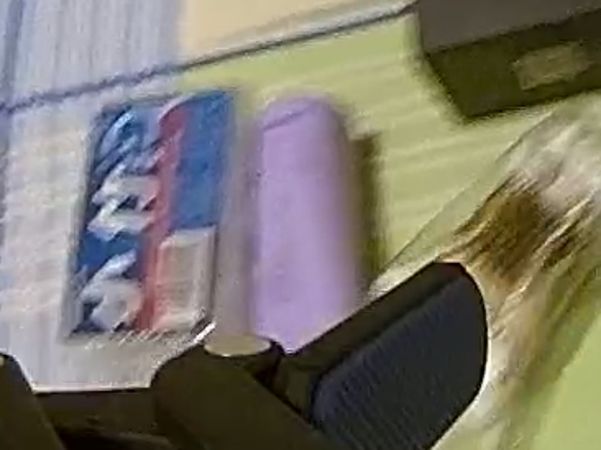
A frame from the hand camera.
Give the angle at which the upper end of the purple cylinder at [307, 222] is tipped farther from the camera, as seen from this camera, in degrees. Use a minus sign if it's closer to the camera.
24
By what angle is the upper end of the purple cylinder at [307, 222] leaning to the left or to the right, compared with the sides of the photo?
1 degree left.
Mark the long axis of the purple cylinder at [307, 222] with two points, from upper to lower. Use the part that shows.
[308, 95] and [310, 349]
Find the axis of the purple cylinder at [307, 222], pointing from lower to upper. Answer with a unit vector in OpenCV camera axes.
x=0.01, y=-0.92, z=0.40
